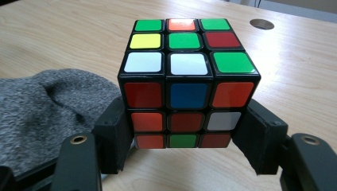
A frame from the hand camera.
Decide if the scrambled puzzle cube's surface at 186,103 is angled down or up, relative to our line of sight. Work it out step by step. Normal (right, down, forward): x=0.01, y=0.65, z=-0.76
Result: Down.
